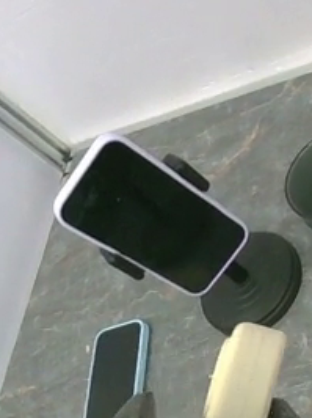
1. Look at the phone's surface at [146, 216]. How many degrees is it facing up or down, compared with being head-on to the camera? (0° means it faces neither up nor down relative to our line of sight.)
down by 24°
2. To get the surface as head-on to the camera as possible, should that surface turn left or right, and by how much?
turn it left by 21°
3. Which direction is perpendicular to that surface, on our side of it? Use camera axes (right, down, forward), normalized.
[0.35, 0.37, -0.86]
